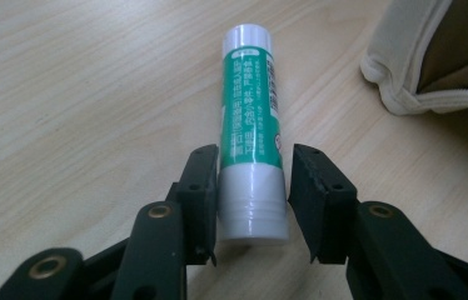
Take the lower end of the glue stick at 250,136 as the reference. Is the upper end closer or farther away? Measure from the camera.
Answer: Farther away
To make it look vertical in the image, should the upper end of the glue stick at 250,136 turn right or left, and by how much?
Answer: Turn it right by 3°
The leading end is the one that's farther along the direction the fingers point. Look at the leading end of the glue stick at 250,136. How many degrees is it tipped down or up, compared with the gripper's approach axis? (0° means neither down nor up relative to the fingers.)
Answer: Up by 46°
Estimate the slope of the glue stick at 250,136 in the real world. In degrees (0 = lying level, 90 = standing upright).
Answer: 2°
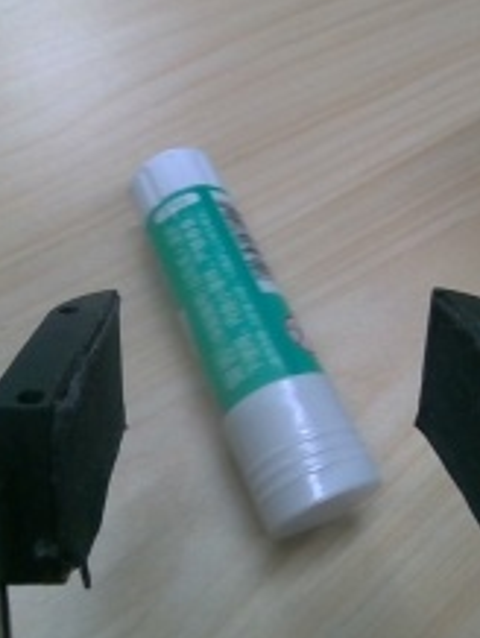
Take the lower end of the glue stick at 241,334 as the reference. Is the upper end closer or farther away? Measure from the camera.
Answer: Farther away
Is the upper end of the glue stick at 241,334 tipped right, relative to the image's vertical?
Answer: No
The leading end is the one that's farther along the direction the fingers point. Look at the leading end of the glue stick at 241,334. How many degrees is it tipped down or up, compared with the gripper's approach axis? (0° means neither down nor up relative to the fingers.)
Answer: Up by 41°
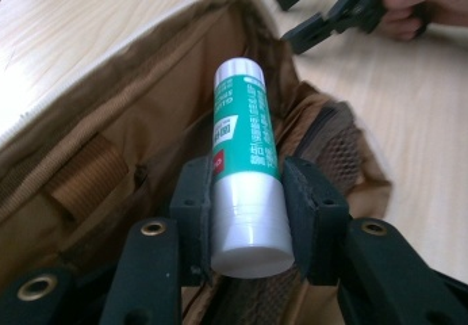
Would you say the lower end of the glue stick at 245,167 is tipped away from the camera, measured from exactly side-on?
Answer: No
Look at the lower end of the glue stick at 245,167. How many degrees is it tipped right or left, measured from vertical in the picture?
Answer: Right by 2°
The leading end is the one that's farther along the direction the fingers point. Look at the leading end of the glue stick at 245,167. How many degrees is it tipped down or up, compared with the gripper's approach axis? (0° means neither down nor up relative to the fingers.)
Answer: Up by 39°
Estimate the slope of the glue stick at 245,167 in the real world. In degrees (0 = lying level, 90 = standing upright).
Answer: 1°
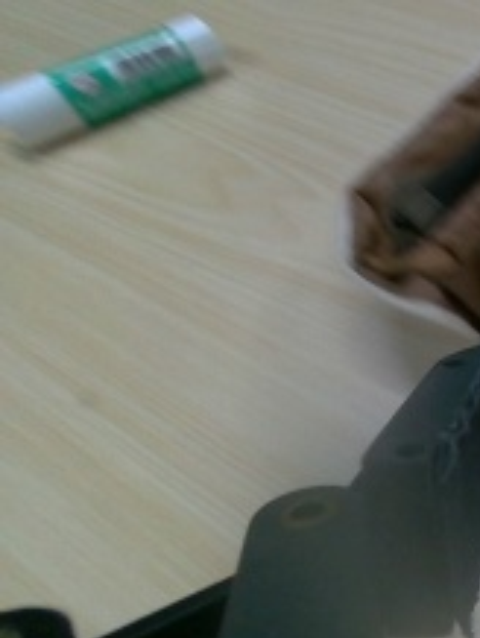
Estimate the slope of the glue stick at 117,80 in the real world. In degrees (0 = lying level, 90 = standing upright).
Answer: 1°
